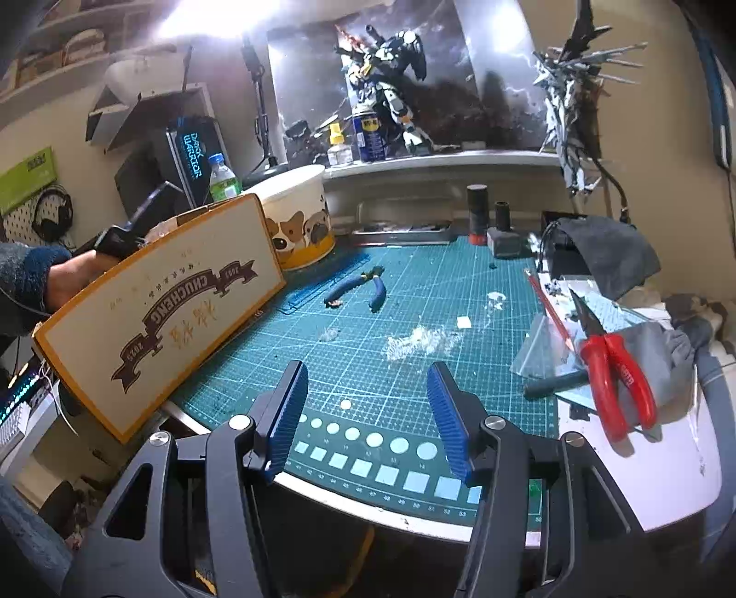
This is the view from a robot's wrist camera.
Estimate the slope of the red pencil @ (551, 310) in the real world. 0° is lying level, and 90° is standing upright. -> 2°
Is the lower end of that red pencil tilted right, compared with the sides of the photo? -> yes
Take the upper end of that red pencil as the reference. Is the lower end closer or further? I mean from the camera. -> closer
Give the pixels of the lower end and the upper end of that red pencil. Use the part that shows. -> (574, 353) and (525, 269)
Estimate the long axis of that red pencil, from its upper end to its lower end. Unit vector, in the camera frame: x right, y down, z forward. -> x=-0.18, y=0.52, z=-0.83
